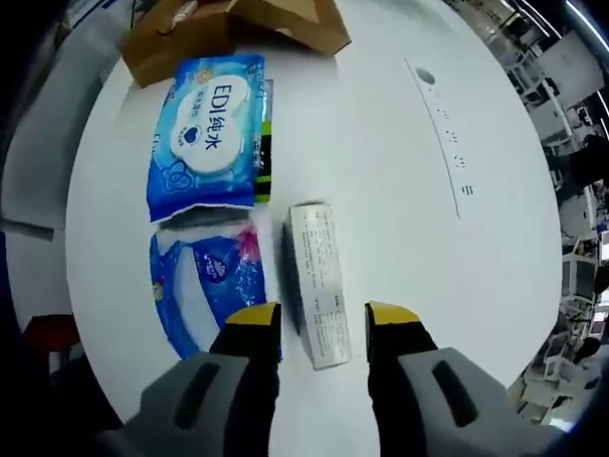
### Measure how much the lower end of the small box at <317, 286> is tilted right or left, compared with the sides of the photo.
10 deg right

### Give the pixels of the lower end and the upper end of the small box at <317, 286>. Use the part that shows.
<333, 366> and <303, 204>

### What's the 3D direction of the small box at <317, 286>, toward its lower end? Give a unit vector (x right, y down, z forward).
x=0.16, y=0.98, z=-0.11

